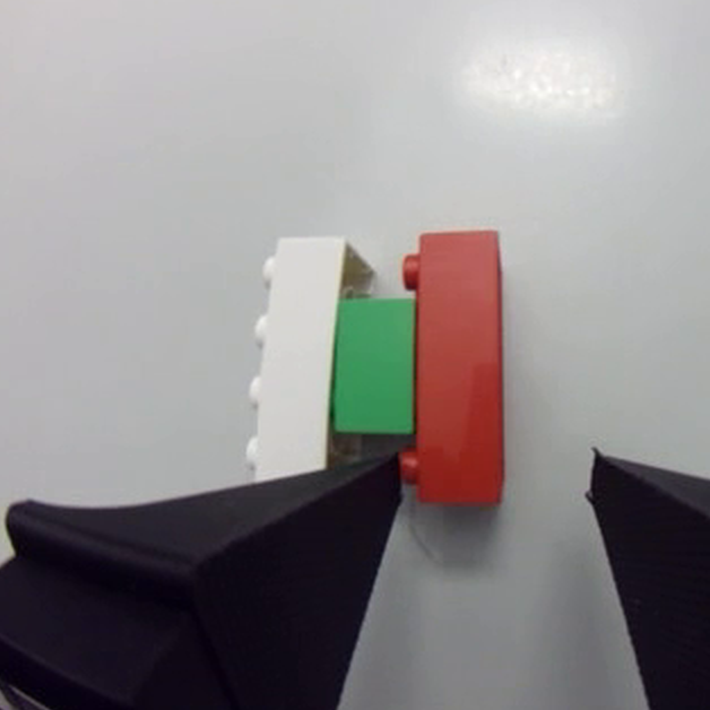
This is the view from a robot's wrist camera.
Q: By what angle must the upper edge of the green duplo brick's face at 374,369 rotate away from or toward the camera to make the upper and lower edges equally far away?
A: Turn it 4 degrees toward the camera.
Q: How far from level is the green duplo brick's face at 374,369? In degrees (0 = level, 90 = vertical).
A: 1 degree.
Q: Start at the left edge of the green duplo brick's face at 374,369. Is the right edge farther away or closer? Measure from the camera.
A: Closer.
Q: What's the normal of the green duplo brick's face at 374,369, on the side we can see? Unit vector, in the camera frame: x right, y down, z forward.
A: (-0.31, -0.10, -0.95)
